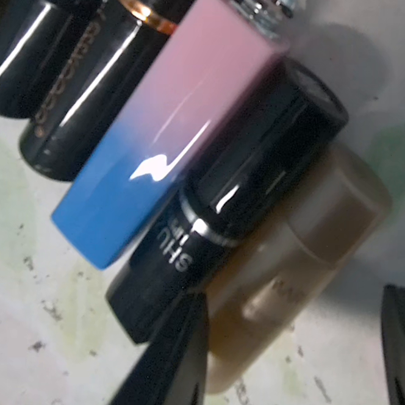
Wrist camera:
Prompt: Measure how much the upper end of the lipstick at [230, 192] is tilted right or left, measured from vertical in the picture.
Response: Right by 39 degrees.

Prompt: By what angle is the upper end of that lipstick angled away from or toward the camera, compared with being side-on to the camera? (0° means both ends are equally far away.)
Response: Toward the camera by 31 degrees.

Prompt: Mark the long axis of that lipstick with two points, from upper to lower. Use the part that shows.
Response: [321, 81] and [121, 327]

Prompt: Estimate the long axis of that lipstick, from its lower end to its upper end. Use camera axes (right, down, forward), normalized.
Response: x=0.56, y=-0.65, z=-0.52

